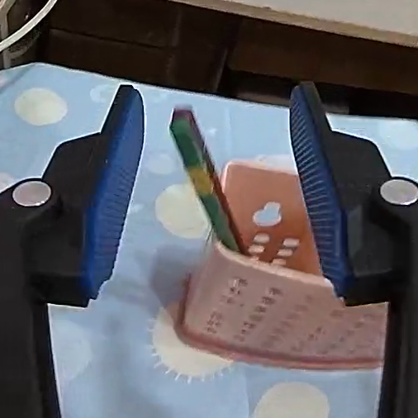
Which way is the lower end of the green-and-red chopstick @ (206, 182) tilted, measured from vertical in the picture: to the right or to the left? to the right
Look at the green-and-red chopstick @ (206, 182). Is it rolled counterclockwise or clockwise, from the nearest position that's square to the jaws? counterclockwise
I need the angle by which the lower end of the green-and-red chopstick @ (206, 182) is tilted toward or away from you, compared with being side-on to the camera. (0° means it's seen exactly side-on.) away from me by 53 degrees
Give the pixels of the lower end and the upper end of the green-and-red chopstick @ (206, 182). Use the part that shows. (235, 256) and (178, 107)
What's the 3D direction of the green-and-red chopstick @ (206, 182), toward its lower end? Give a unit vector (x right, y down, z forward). [0.21, 0.55, 0.81]
